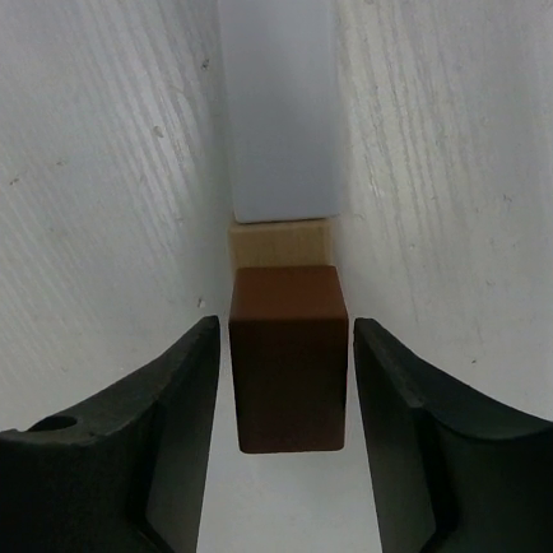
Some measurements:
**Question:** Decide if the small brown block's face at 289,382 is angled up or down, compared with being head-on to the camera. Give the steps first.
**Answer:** Normal (right, down, forward): (-0.01, 0.41, -0.91)
Result: Down

